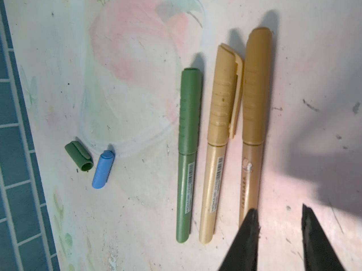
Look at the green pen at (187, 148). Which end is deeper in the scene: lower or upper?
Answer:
lower
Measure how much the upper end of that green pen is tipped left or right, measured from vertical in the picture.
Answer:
3° right
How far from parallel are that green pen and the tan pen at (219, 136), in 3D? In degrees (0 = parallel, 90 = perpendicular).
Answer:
3°
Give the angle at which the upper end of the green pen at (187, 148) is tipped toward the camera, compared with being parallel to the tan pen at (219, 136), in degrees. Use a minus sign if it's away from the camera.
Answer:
-2
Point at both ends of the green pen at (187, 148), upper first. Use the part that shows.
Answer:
(192, 67) and (182, 242)
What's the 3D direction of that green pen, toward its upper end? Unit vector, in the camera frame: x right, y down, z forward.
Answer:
(0.02, -0.91, -0.41)
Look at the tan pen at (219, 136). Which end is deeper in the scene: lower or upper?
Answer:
lower
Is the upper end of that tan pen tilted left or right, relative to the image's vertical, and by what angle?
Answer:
9° right
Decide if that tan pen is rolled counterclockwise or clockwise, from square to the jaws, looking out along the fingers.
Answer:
clockwise
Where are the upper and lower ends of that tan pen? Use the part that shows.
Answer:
(233, 46) and (203, 243)
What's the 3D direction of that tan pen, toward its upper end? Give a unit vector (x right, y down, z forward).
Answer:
(0.06, -0.89, -0.45)
